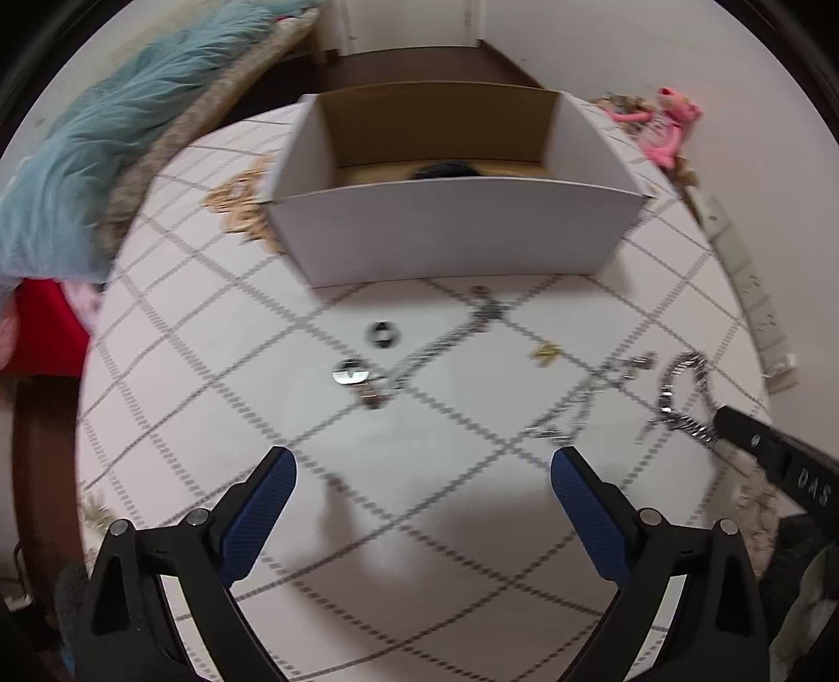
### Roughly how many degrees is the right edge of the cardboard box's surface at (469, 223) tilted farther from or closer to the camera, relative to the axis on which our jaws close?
farther from the camera by 4 degrees

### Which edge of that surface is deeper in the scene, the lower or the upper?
the lower edge

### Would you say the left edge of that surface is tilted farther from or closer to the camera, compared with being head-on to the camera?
closer to the camera

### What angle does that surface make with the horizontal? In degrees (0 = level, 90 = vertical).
88 degrees

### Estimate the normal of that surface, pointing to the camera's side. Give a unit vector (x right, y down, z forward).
(0.07, 0.93, -0.37)

